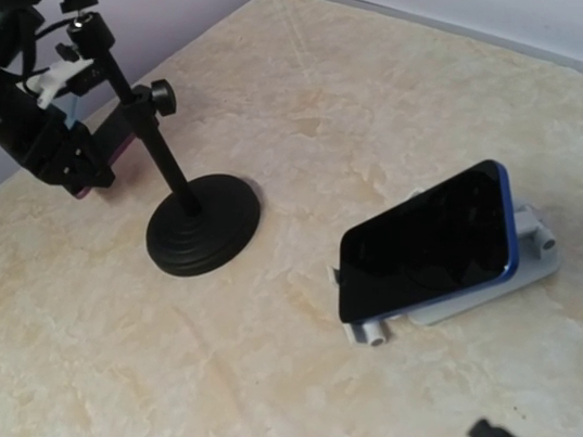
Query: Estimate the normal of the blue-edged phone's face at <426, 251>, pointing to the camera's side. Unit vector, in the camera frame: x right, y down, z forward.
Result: (-0.84, -0.28, -0.47)
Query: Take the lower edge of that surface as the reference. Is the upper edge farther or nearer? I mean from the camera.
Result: farther
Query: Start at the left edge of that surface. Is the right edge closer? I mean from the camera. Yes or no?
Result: yes
